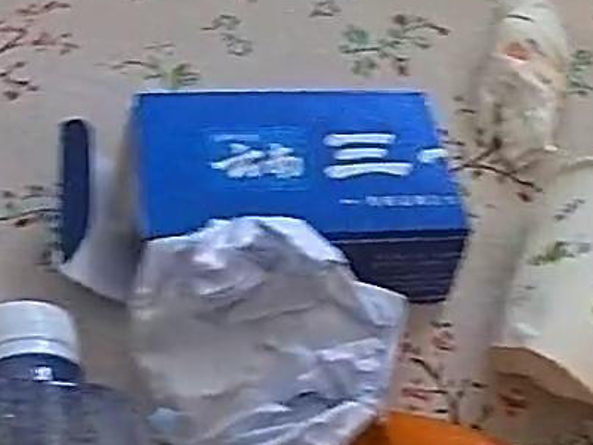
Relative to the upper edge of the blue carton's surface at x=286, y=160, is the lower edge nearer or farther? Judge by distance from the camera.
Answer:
nearer
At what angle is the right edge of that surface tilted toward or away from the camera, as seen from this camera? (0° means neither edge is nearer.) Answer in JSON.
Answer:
{"direction": "away", "degrees": 13}
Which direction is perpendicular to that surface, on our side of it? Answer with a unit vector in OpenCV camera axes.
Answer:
[0.19, -0.50, -0.85]
